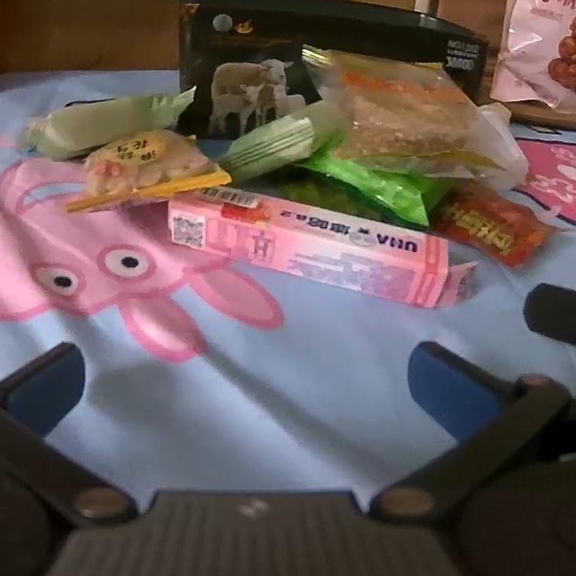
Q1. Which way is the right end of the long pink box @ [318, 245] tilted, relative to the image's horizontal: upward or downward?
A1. Down

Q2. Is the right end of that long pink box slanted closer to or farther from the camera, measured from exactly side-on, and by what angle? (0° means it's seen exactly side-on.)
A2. 3° closer

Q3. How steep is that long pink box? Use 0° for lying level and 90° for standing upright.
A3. 1°

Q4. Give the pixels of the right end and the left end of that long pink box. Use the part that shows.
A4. [467, 285] and [168, 205]

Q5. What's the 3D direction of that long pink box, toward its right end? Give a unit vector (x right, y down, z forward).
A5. [0.96, 0.27, -0.08]

